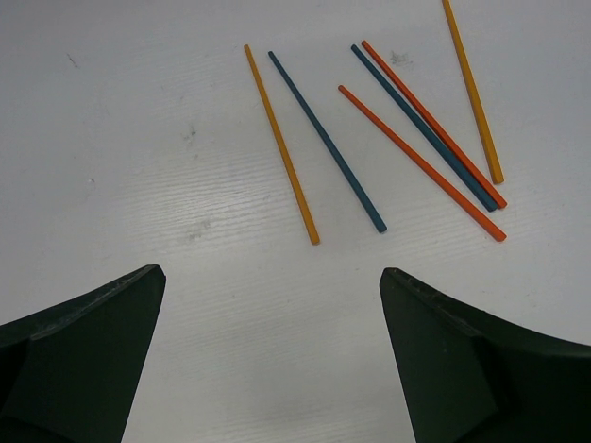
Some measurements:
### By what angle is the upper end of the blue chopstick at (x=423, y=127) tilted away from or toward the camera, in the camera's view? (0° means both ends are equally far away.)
Away from the camera by 7 degrees

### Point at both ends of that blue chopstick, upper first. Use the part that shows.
(x=352, y=46) and (x=494, y=209)

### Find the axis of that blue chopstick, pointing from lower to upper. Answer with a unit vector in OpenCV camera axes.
(-0.61, -0.78, 0.13)

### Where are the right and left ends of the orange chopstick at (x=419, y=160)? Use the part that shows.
(x=503, y=240) and (x=339, y=86)

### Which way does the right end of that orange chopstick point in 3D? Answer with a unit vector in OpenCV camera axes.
(0.69, 0.71, -0.13)

